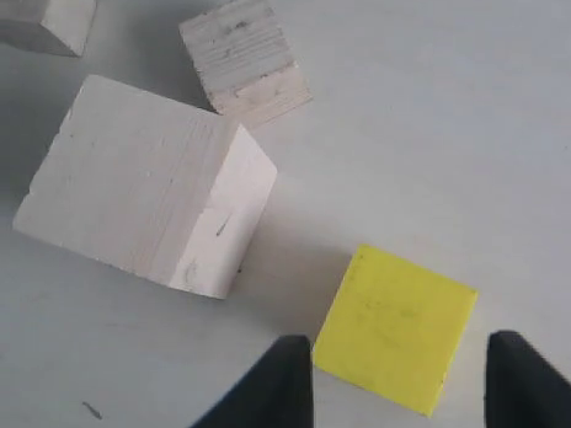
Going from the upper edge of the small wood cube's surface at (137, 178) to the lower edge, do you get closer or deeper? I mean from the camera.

Closer.

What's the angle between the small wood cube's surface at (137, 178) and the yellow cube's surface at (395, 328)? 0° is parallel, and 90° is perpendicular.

1 degree.

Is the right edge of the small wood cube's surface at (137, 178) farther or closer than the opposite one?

Closer.

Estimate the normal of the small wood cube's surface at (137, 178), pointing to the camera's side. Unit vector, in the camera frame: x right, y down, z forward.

(-0.23, -0.20, -0.95)

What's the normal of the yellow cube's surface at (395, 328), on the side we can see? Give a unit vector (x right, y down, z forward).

(-0.22, -0.22, -0.95)

